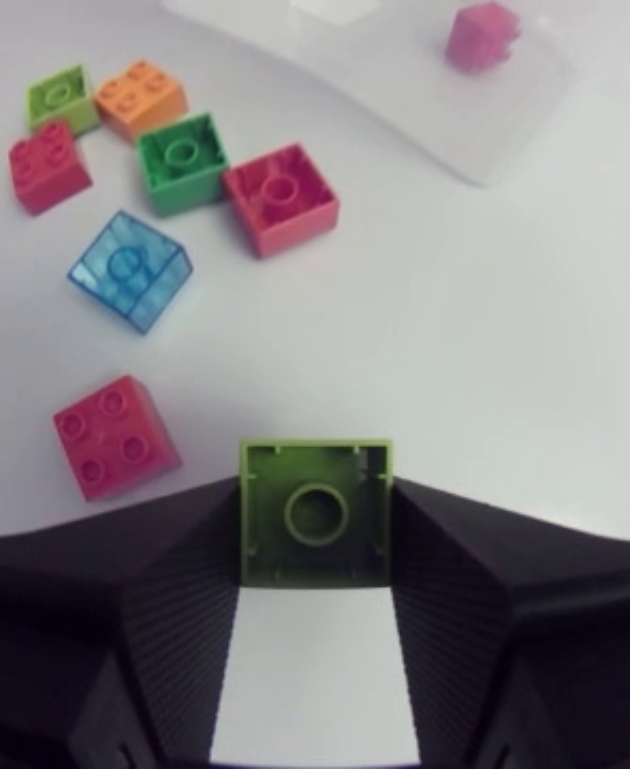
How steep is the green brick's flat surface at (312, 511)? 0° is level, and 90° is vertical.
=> 7°.
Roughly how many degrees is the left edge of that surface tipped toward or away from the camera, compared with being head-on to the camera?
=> 1° away from the camera.
